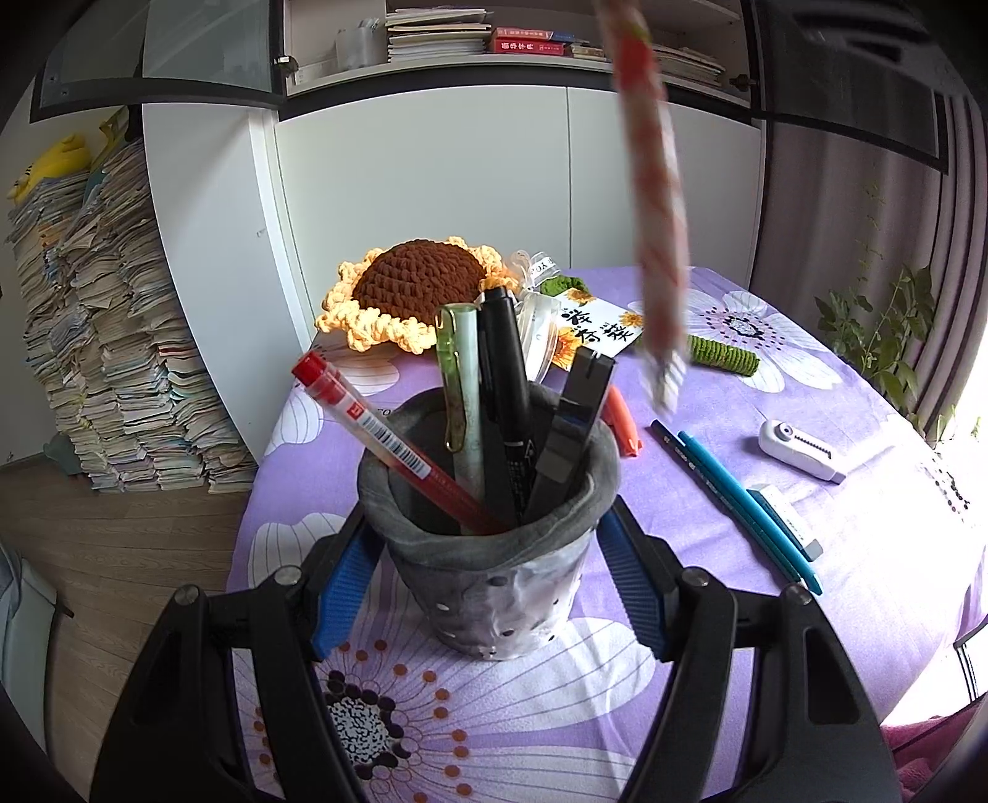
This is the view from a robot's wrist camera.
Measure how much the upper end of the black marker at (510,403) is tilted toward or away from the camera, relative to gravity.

25 deg away

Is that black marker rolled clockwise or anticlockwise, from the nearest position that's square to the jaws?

anticlockwise

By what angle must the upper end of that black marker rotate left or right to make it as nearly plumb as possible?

turn it 8 deg right

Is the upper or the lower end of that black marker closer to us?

upper

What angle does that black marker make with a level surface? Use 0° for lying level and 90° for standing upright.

64 deg

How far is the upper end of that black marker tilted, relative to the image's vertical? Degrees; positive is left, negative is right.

9

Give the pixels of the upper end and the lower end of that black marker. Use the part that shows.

(491,288) and (528,518)

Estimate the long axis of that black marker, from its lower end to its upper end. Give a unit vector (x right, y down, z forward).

(-0.17, -0.96, -0.21)

